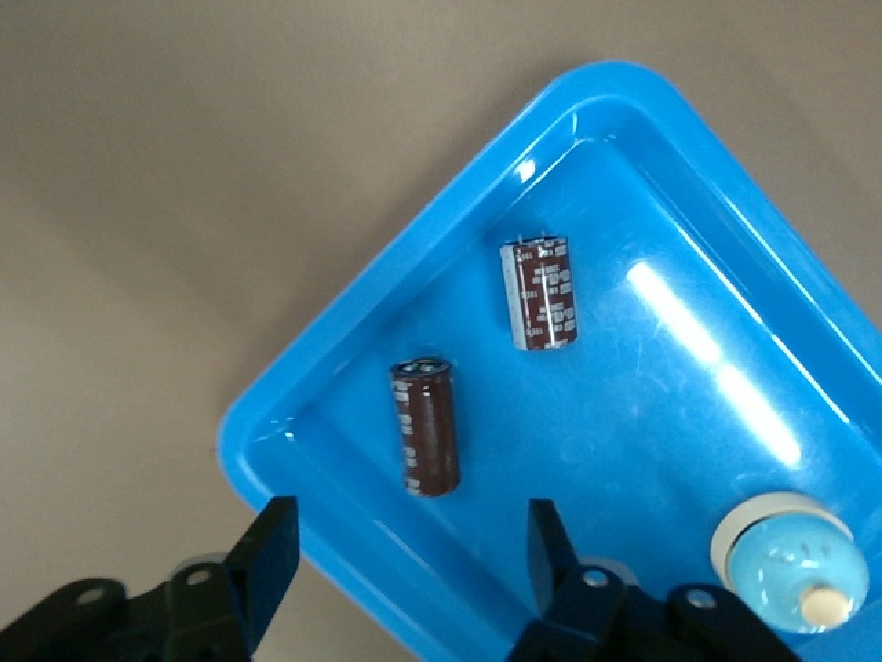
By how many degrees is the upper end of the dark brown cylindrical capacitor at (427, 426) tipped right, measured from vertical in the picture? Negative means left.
-7
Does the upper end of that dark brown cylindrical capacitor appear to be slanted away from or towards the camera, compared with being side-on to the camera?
Towards the camera.
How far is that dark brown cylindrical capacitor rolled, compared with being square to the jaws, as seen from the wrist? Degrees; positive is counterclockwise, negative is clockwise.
5
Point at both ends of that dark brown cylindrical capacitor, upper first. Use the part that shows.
(419, 358) and (435, 496)
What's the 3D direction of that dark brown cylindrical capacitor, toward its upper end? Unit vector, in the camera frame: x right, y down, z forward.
(-0.10, -0.97, -0.21)
